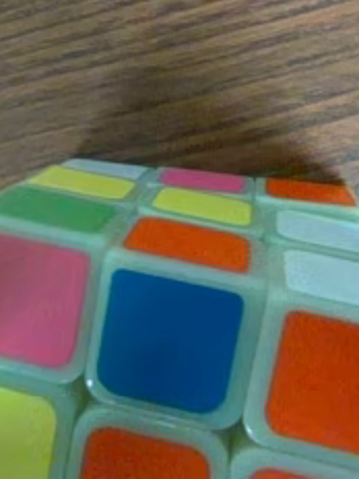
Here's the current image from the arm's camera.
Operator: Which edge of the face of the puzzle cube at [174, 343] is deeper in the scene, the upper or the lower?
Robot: Lower
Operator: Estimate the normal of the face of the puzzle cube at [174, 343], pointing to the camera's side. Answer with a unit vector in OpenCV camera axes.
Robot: (-0.04, 0.23, -0.97)
